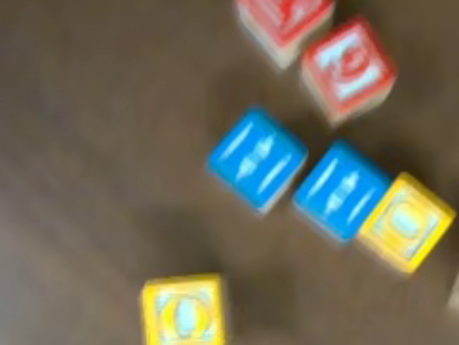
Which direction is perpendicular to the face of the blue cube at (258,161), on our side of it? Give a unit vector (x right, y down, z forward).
(-0.08, -0.23, -0.97)
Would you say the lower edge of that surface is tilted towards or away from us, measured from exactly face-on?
Towards.
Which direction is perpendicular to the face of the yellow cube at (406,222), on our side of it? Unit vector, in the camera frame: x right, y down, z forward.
(-0.13, -0.12, -0.98)
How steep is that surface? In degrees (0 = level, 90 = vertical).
2 degrees.
